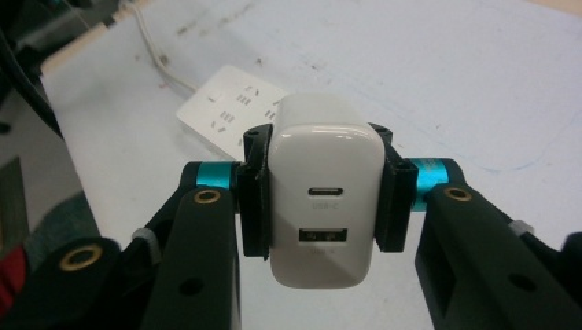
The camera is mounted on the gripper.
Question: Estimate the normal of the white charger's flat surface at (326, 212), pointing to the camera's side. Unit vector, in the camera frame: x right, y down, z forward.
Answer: [-0.02, 0.35, -0.94]

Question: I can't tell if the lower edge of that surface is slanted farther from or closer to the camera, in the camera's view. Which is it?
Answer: Farther

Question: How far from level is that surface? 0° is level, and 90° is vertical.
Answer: 51 degrees

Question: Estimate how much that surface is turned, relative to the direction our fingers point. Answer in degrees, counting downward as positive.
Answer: 3

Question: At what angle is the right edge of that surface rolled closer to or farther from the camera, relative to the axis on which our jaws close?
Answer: 2 degrees closer

